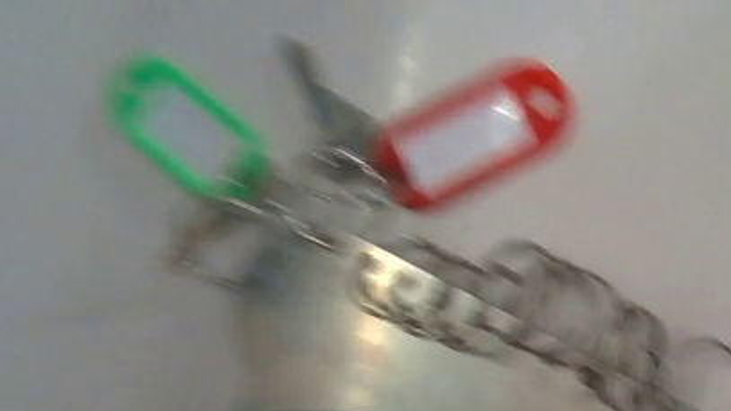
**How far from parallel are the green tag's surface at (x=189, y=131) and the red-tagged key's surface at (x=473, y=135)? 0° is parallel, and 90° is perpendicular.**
0 degrees

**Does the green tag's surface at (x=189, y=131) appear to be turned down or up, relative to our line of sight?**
up

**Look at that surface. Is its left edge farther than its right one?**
yes

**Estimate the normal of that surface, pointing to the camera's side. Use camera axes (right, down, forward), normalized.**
(-0.42, -0.27, -0.87)

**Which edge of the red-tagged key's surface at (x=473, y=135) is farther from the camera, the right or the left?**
left

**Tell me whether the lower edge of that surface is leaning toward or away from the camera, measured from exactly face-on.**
toward

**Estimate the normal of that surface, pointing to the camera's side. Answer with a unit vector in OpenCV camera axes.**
(-0.42, -0.26, -0.87)

